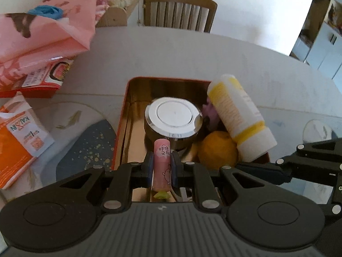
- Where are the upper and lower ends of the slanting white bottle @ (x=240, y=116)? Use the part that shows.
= (x=216, y=78) and (x=260, y=156)
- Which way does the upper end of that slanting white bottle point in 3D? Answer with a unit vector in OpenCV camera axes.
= (-0.34, -0.86, 0.39)
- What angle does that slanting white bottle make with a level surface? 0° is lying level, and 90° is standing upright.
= 5 degrees
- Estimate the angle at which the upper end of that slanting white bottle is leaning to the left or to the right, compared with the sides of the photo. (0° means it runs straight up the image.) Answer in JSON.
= {"direction": "left", "degrees": 30}
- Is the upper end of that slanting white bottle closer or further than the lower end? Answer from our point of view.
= further
